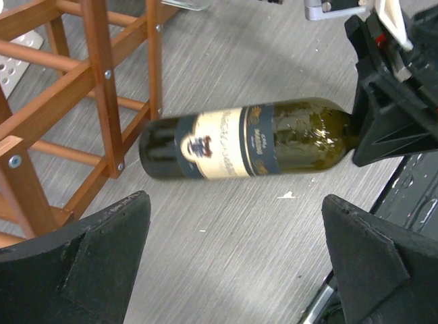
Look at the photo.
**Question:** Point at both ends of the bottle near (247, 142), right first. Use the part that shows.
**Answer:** (358, 130) and (139, 154)

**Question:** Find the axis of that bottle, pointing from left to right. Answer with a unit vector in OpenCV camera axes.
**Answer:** x=0.93, y=-0.08, z=-0.37

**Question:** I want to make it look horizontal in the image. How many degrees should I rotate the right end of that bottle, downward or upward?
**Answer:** turn it down by 6 deg

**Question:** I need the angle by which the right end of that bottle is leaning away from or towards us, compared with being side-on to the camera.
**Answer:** towards by 18 deg

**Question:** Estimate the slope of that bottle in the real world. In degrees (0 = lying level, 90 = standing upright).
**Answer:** 15 deg

